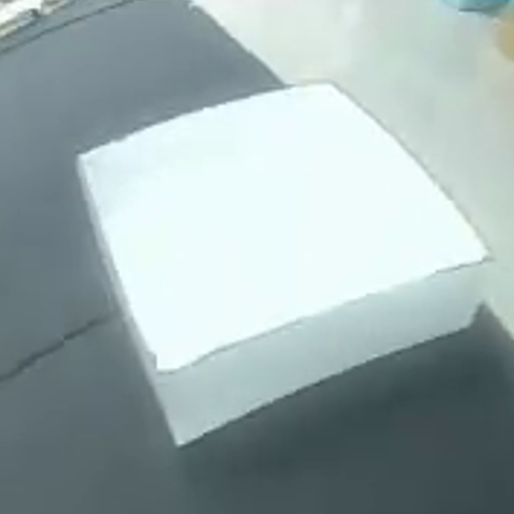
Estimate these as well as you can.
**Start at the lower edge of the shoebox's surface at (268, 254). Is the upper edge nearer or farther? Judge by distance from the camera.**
farther

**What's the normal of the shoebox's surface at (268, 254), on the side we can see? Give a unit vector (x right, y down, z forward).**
[-0.08, -0.74, -0.67]

